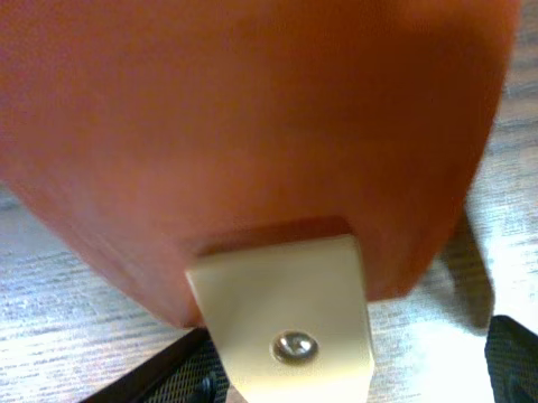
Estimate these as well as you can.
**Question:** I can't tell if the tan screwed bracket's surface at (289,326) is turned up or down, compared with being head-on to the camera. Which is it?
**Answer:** Down

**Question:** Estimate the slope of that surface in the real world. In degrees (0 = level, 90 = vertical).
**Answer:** 0 degrees

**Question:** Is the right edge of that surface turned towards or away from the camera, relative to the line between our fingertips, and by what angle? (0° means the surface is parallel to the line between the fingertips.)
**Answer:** 3 degrees away from the camera

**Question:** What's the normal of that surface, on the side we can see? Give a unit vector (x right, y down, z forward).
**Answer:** x=-0.17, y=0.39, z=-0.91

